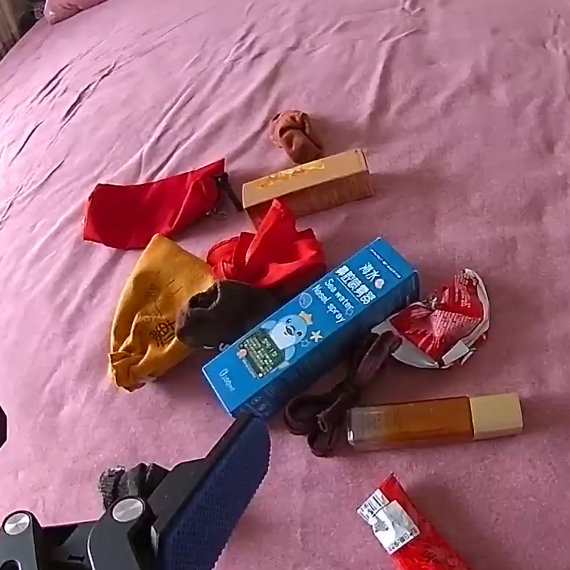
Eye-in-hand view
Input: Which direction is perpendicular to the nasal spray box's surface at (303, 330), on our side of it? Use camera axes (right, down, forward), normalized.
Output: (-0.28, -0.53, -0.80)
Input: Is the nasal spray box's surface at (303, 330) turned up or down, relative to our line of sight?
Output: Up.
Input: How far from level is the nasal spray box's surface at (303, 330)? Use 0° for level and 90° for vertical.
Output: 1 degree.
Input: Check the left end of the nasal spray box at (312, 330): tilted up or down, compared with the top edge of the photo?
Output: Down.
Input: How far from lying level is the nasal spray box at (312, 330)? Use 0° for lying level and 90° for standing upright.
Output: 0 degrees.
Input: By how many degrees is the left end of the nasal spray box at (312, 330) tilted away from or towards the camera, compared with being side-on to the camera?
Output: Towards by 5 degrees.
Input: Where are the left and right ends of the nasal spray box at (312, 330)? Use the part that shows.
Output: (220, 404) and (407, 257)
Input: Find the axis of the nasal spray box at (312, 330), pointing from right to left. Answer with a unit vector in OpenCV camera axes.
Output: (-0.81, 0.59, -0.09)
